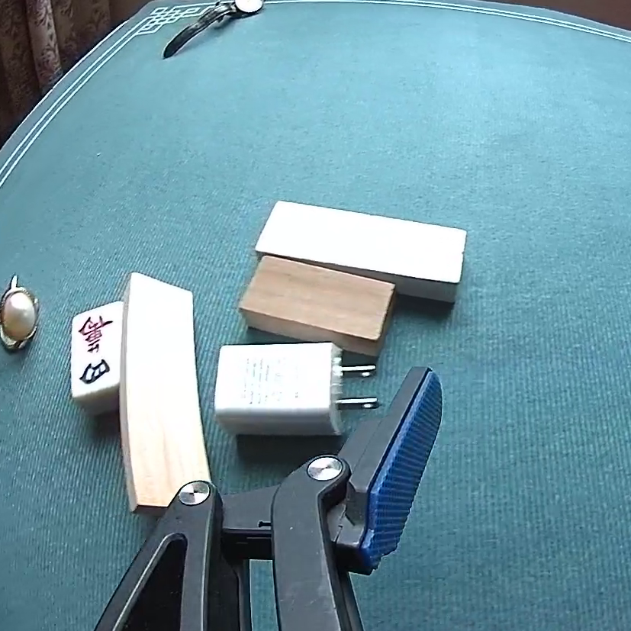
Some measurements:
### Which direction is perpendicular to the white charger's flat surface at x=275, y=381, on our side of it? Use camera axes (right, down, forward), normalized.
[-0.16, -0.55, -0.82]

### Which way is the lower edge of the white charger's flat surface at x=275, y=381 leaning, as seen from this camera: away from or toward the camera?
toward

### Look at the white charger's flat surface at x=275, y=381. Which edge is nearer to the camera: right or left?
right

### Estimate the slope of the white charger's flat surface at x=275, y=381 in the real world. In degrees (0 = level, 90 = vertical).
2 degrees

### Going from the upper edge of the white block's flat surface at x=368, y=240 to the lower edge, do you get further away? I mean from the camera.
nope

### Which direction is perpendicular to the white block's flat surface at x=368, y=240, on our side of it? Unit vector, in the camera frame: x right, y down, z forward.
[-0.15, -0.52, -0.84]

